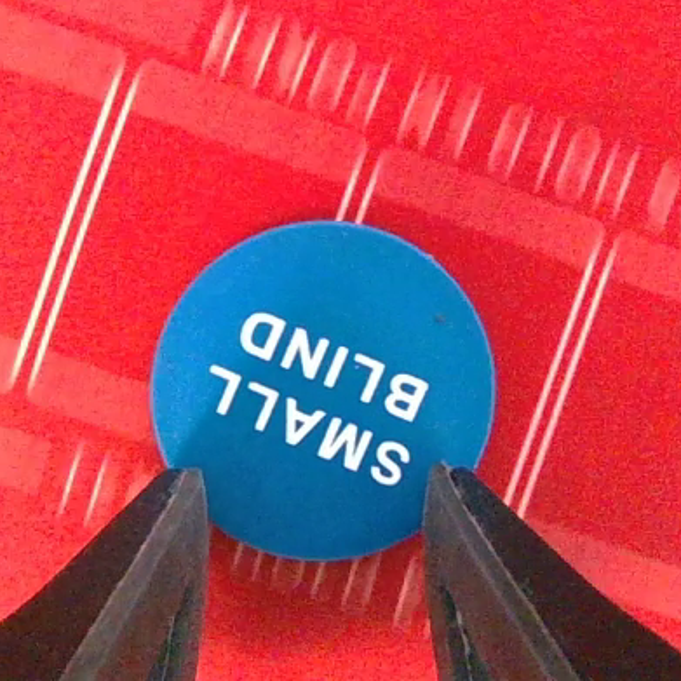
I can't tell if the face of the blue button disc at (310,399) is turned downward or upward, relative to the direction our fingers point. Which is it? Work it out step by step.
Normal (right, down, forward): [0.06, 0.11, -0.99]
Fingers: [-0.03, -0.52, 0.85]
Result: upward

